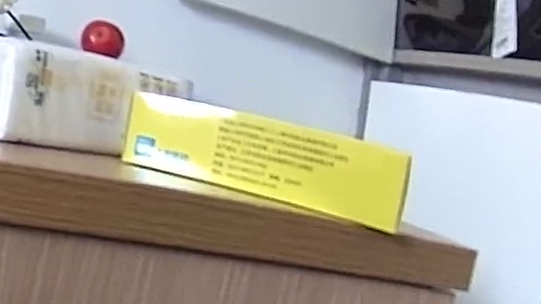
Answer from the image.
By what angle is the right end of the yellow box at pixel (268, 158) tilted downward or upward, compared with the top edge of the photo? down by 15 deg
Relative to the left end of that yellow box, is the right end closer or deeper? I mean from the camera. closer
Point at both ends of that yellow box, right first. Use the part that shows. (405, 199) and (128, 123)
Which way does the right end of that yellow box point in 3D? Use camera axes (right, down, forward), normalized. [0.96, 0.22, -0.15]
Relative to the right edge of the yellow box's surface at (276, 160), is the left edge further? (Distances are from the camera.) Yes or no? yes
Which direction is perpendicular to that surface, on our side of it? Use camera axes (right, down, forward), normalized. [-0.15, -0.02, -0.99]
